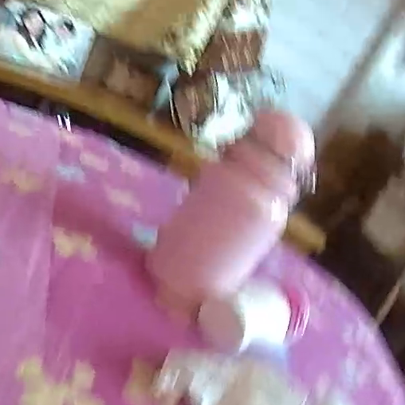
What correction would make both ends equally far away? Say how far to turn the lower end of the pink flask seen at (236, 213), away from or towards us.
Turn it 6° towards us.
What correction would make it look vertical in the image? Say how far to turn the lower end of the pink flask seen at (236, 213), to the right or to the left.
Turn it 38° right.
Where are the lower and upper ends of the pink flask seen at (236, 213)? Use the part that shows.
(163, 305) and (305, 123)
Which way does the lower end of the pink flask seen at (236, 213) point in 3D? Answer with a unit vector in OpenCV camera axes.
[-0.60, 0.79, 0.13]
